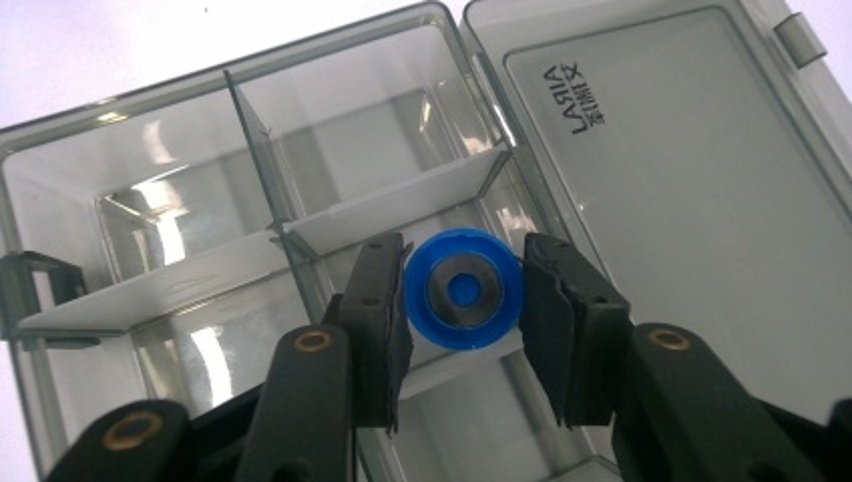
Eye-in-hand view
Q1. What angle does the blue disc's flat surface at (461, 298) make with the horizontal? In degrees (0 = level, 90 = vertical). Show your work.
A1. Normal (right, down, forward): (-0.08, 0.00, -1.00)
Up: (0.04, -0.21, -0.98)
Result: 14°.

